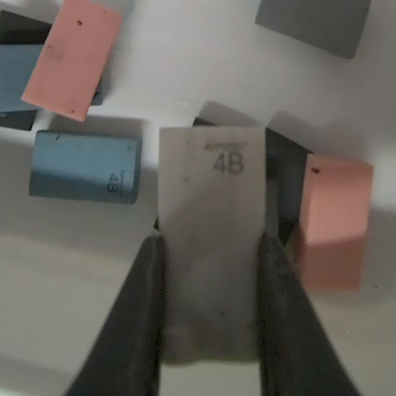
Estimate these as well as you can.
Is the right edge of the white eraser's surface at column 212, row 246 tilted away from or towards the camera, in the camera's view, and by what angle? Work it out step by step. Normal (right, down, forward): (-0.09, 0.05, -0.99)
Result: Towards the camera by 3 deg
